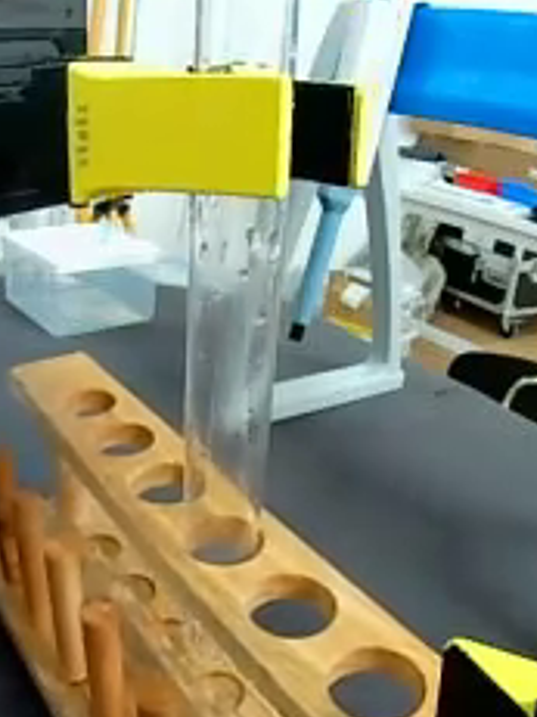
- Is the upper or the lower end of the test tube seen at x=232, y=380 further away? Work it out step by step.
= Ends: upper x=243, y=198; lower x=221, y=563
Axis, lower to upper (right, down, forward): x=0.08, y=-0.92, z=-0.39
Result: Lower.
